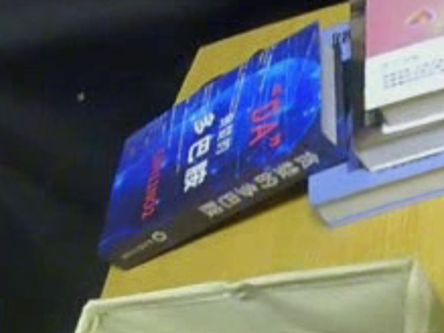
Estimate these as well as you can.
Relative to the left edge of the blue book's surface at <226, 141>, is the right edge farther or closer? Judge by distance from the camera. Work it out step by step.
Normal (right, down, forward): (-0.68, -0.51, -0.52)
Result: closer
